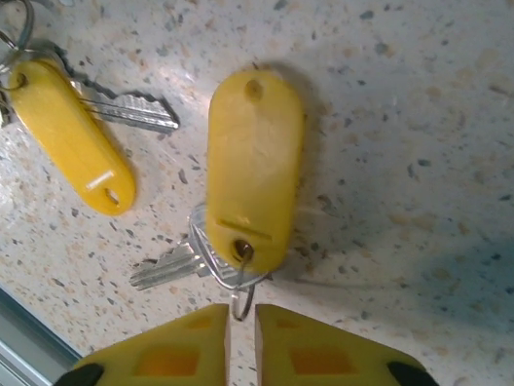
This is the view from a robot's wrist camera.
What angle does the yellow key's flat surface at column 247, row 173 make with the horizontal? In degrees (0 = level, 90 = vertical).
2°
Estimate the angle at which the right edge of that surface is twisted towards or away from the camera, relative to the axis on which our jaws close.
21° towards the camera
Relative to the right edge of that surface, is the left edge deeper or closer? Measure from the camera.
deeper
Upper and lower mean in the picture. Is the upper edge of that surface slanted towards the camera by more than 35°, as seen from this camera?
no
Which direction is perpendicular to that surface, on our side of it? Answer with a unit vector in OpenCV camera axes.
x=-0.32, y=0.40, z=-0.86
